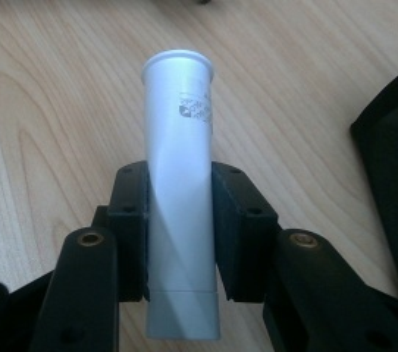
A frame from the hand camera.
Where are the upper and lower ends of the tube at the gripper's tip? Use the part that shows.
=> (190, 49) and (179, 339)
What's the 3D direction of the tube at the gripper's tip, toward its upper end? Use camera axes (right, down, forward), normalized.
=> (0.02, -0.95, 0.31)
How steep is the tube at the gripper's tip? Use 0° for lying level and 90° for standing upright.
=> 9 deg
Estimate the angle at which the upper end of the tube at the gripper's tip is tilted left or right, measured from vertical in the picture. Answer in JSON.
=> {"direction": "right", "degrees": 2}
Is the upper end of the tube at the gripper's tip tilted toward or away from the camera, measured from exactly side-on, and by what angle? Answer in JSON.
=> {"direction": "away", "degrees": 18}
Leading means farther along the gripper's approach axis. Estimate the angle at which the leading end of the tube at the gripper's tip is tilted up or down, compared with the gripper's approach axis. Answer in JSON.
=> {"direction": "up", "degrees": 54}
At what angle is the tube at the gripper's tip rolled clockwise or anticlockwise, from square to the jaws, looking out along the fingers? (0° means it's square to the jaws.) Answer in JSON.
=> {"direction": "clockwise", "degrees": 5}
